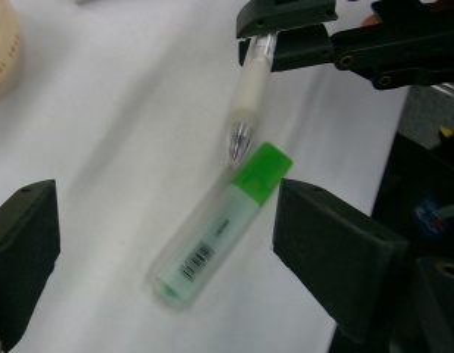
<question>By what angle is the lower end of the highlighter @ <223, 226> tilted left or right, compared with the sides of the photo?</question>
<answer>38° left</answer>
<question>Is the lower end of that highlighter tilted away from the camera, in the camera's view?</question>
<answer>no</answer>
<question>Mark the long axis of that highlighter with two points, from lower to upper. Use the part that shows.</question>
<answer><165, 300> and <281, 150></answer>
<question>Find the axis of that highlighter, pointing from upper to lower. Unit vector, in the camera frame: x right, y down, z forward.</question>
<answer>[-0.56, 0.72, -0.40]</answer>
